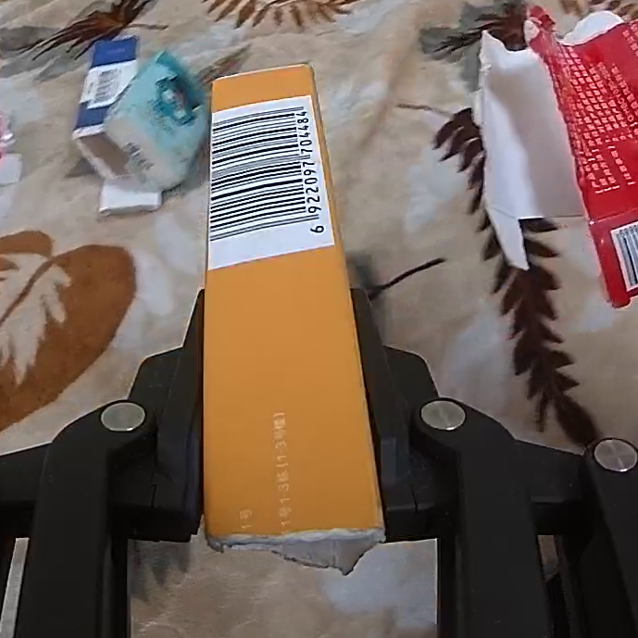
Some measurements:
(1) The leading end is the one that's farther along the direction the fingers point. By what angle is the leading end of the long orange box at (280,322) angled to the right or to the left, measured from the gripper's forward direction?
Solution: left by 3°
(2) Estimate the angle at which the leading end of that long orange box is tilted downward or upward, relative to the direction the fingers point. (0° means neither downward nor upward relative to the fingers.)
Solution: up by 31°
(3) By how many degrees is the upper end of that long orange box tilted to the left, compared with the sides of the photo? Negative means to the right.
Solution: 3
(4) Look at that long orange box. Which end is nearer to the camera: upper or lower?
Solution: lower
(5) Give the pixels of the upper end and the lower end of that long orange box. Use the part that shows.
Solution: (268,66) and (293,574)
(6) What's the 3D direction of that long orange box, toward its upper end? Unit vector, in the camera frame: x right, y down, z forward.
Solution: [-0.08, -0.88, 0.47]
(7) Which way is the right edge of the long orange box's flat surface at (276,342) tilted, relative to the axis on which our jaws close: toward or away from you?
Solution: toward
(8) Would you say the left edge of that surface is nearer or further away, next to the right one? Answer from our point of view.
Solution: further away
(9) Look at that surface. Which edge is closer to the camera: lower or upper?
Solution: lower
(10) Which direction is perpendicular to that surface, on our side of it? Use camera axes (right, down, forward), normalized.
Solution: [-0.12, -0.46, -0.88]
